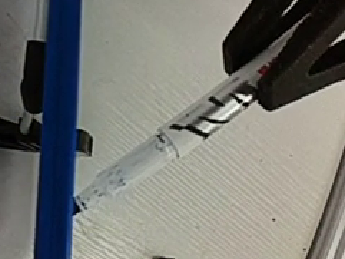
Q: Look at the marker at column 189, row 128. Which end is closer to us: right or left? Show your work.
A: Ends: right column 299, row 38; left column 73, row 211
Axis, left to right (right, down, forward): (0.79, -0.59, 0.18)
Result: The left end
